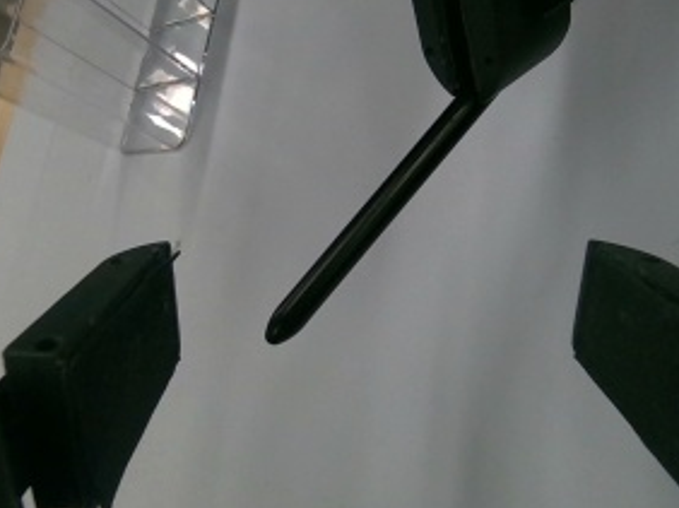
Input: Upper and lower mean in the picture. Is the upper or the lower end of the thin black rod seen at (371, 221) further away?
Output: Upper
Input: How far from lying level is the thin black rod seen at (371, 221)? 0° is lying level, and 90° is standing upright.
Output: 14°
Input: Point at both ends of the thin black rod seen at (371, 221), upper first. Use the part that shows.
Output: (478, 94) and (269, 341)
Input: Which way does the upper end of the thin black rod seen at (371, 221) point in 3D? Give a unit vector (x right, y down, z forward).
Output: (0.64, -0.76, 0.12)
